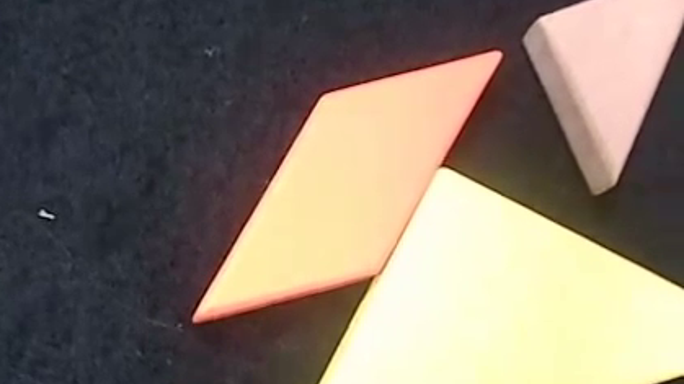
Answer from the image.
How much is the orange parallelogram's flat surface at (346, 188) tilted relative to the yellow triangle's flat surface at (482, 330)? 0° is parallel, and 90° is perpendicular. 1°
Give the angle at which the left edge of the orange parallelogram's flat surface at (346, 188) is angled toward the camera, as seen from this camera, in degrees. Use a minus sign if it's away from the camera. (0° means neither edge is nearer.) 14
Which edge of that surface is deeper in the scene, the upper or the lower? Upper
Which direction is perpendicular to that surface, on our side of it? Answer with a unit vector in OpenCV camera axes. x=0.23, y=-0.31, z=-0.92
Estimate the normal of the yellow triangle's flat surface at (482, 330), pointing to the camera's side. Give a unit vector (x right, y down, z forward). x=0.22, y=-0.29, z=-0.93
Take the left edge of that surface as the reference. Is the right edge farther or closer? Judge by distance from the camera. Farther
